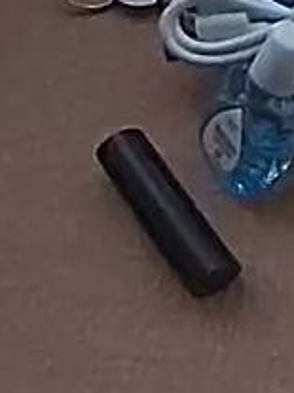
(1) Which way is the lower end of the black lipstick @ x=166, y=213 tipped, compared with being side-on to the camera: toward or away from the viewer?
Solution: toward the viewer
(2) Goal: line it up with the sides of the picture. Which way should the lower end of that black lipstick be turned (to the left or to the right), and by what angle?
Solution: turn it 35° to the left
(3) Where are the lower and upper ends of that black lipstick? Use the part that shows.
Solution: x=224, y=292 and x=110, y=132
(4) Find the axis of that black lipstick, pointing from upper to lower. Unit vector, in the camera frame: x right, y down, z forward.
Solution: x=0.50, y=0.78, z=-0.37
